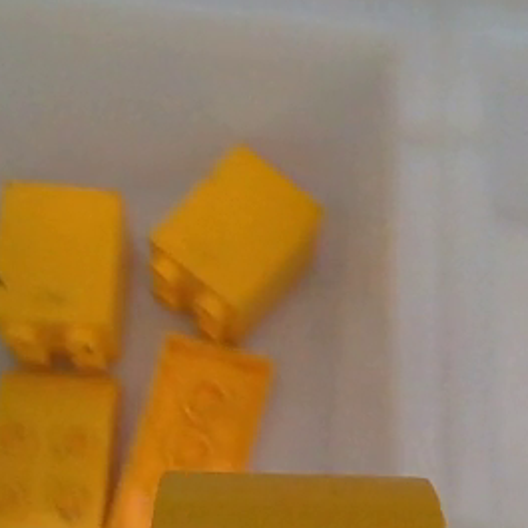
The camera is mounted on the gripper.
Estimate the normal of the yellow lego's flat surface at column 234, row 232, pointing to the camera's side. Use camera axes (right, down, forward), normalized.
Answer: [0.11, -0.41, -0.91]
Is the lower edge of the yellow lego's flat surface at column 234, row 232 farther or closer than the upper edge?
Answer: Closer.
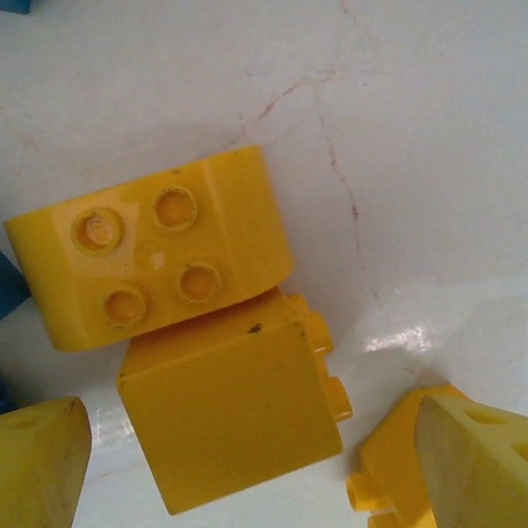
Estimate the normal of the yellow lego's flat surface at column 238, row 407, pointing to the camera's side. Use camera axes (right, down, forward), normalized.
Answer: [0.14, 0.15, -0.98]
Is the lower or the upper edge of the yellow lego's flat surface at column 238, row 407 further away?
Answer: Lower.
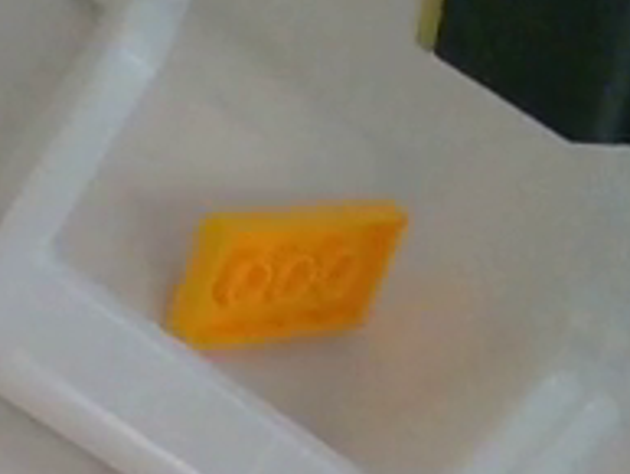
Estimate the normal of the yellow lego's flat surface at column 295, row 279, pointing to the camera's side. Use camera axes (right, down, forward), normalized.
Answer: [0.70, 0.36, -0.62]
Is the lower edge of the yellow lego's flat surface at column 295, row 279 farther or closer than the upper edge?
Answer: Farther.
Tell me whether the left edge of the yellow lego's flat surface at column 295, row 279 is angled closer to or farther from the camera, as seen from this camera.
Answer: Closer.
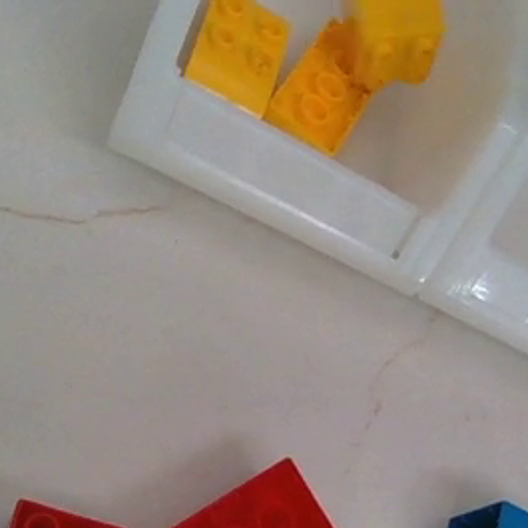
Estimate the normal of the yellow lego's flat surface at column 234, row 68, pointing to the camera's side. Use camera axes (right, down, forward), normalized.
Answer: [0.38, -0.33, -0.87]
